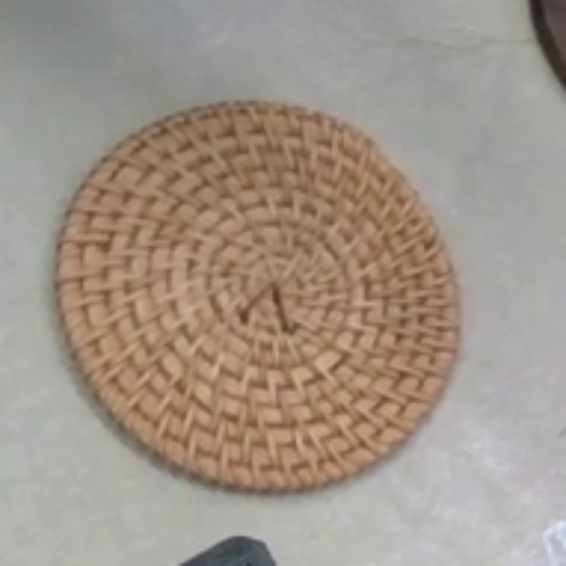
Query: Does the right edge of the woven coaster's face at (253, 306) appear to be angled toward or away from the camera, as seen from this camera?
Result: away from the camera
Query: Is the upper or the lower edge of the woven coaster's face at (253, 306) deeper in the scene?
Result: the upper edge
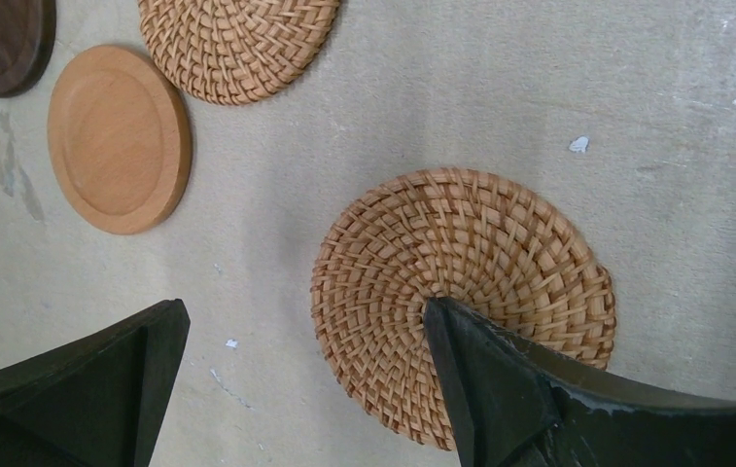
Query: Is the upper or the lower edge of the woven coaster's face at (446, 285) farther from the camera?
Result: the lower edge
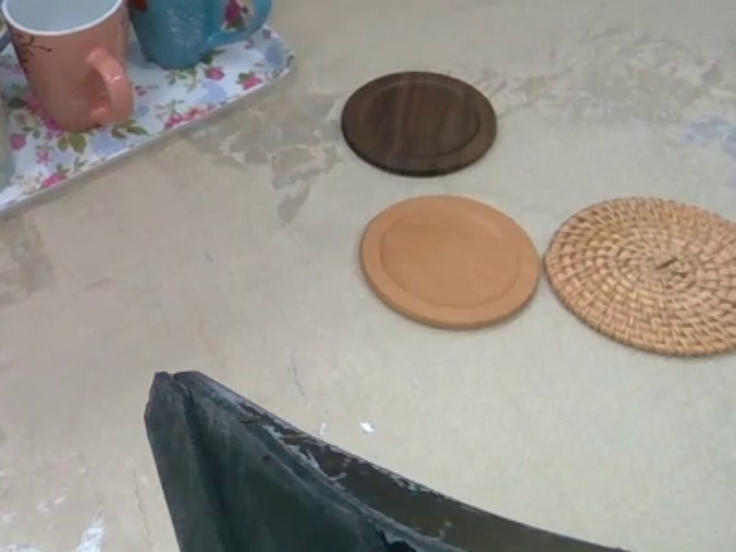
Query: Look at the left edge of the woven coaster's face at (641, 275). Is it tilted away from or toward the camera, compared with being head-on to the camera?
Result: toward the camera
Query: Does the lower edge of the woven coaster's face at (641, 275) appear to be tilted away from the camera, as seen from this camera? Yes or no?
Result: no
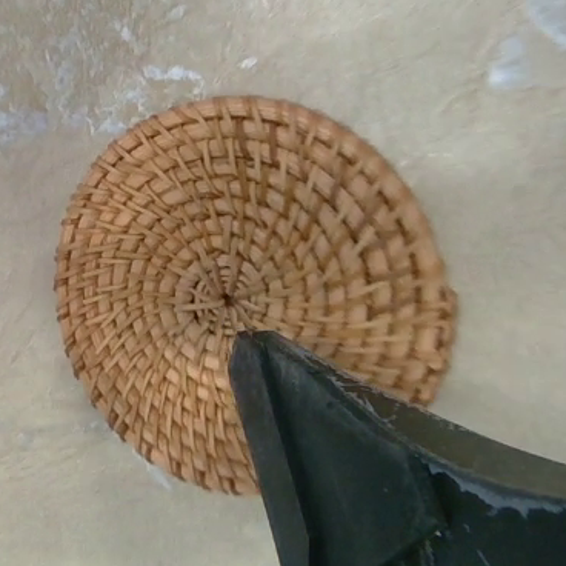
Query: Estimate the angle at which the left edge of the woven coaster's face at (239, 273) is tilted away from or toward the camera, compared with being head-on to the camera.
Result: away from the camera by 18°
